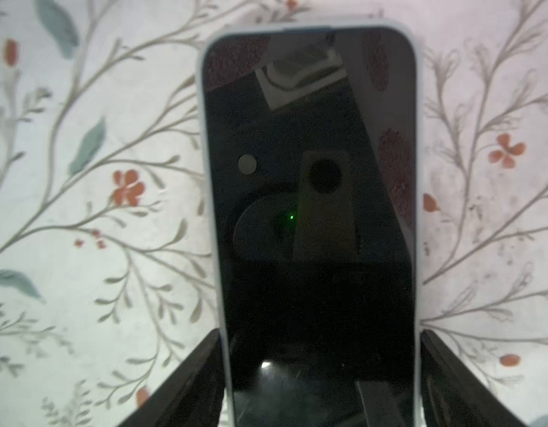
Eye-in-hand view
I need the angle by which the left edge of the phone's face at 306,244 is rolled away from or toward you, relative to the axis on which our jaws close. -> 3° away
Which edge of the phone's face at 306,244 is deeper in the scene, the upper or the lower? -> Lower
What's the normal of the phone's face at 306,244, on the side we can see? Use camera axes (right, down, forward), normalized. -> [-0.24, 0.11, -0.96]
